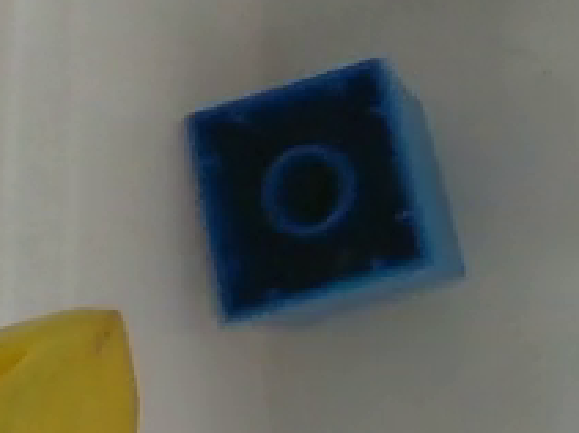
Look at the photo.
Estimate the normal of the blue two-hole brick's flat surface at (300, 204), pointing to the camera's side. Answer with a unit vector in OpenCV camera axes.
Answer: (-0.24, 0.05, -0.97)
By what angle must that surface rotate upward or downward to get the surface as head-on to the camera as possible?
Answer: Turn it 2° up
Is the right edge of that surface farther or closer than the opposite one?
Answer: Closer
